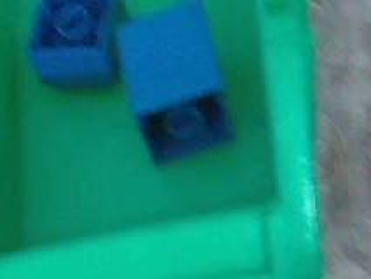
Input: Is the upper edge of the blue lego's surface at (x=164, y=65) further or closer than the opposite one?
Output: Further
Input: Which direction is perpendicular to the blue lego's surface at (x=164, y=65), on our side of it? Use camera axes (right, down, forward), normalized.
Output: [-0.22, -0.56, -0.80]
